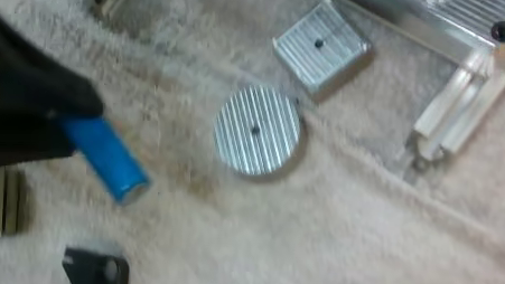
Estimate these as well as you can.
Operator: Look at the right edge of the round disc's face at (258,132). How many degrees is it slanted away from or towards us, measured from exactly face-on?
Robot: 13° towards
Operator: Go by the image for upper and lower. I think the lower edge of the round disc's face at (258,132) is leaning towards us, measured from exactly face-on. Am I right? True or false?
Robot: true
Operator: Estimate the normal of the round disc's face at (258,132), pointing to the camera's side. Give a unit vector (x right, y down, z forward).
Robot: [-0.22, -0.25, -0.94]
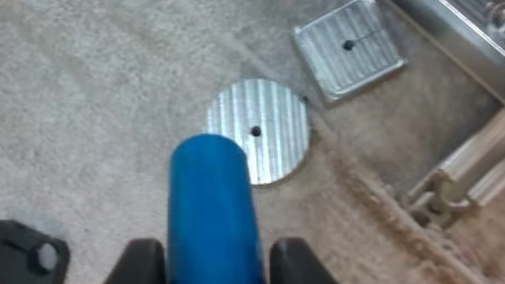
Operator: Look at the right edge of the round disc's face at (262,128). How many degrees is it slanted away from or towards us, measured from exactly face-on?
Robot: 3° towards
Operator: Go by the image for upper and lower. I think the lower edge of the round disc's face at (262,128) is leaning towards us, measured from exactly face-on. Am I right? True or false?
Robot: true
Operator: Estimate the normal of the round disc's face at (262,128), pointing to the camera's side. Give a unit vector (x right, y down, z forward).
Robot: [-0.07, -0.13, -0.99]
